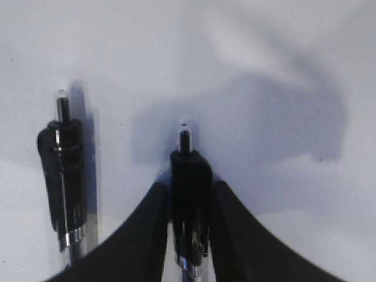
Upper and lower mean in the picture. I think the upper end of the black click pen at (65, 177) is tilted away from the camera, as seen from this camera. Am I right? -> no
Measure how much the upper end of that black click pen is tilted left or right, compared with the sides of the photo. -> left by 6 degrees
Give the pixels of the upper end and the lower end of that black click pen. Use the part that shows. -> (57, 95) and (74, 265)
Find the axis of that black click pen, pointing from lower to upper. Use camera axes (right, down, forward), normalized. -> (0.04, -0.93, -0.36)
